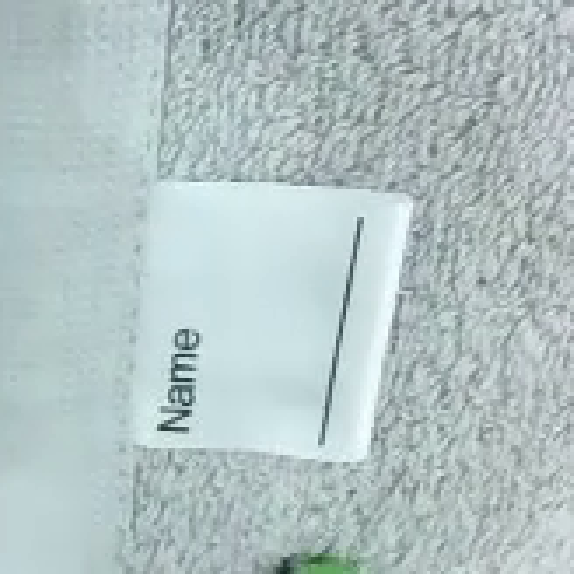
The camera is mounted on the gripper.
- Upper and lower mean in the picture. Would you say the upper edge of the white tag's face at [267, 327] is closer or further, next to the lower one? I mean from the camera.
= Closer
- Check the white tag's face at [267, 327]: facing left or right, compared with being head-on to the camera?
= Right
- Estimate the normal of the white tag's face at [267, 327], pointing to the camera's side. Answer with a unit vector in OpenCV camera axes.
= x=0.28, y=0.39, z=-0.88
